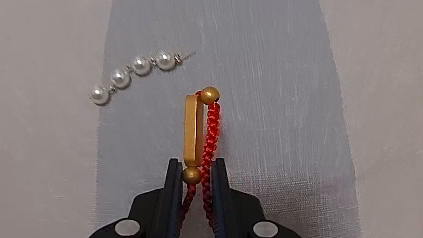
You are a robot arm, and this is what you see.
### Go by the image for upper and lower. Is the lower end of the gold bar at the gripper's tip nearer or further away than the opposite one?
nearer

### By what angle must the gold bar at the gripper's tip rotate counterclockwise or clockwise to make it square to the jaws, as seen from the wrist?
turn it 2 degrees counterclockwise

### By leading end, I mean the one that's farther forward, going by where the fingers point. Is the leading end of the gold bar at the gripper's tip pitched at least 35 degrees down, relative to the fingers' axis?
nope

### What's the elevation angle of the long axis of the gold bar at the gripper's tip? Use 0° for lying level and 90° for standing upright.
2 degrees

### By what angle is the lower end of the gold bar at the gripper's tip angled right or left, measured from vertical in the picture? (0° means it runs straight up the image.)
2 degrees left

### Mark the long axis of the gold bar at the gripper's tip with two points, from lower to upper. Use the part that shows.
(192,166) and (194,94)

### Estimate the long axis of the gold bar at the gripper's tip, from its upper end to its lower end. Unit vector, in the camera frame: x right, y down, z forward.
(-0.01, 0.95, -0.31)

